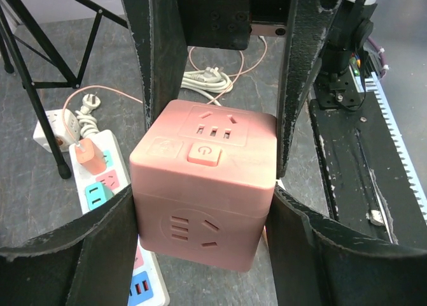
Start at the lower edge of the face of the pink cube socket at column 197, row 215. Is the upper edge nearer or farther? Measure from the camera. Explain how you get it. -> Normal (right, down, forward): [-0.19, 0.55, -0.82]
Result: nearer
